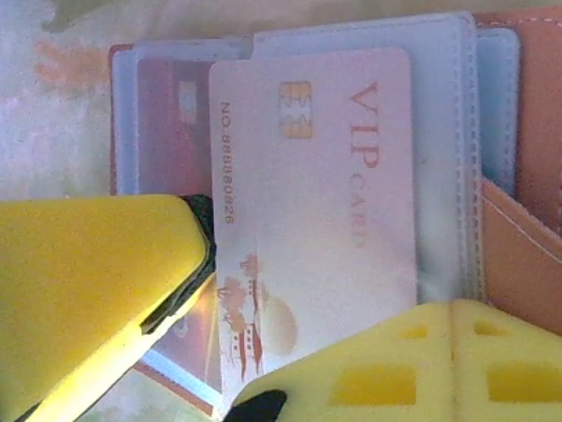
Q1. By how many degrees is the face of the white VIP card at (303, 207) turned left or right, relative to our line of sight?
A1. 47° left

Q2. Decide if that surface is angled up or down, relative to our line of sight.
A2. down

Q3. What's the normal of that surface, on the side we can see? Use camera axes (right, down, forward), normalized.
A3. [-0.75, 0.16, -0.64]

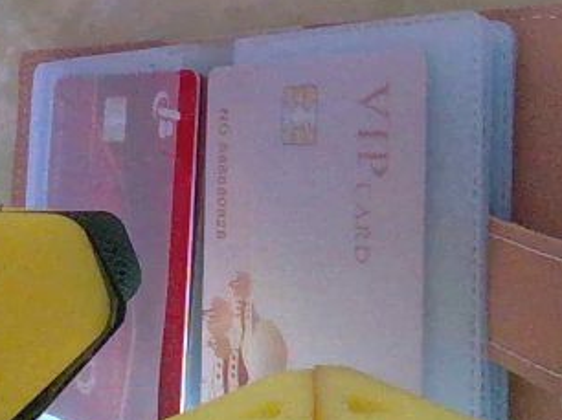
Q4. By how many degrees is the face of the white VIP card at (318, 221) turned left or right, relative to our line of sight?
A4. 39° left

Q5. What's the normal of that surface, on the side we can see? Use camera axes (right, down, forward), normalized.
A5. [-0.67, 0.02, -0.74]

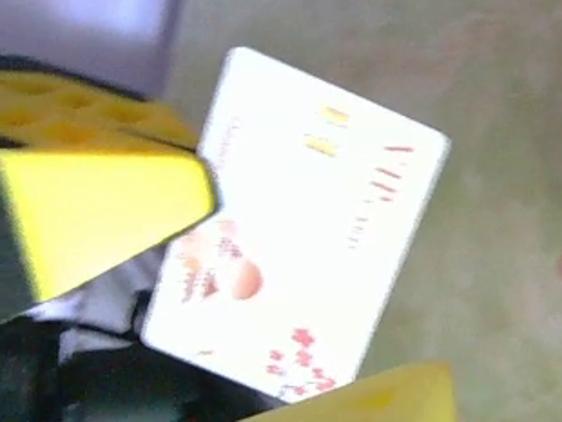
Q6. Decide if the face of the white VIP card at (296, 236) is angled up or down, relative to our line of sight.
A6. down

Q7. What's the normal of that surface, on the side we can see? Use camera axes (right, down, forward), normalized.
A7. [-0.42, 0.36, -0.84]

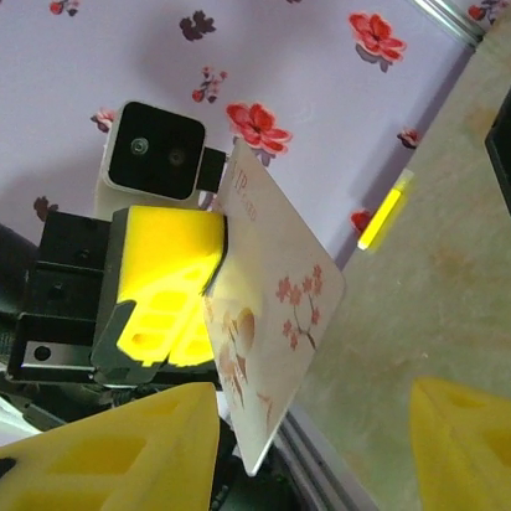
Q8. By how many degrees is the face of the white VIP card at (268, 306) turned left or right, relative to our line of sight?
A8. 63° left

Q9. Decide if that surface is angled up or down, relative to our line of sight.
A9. up

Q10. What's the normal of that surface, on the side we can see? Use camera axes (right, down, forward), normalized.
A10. [-0.90, -0.18, -0.41]

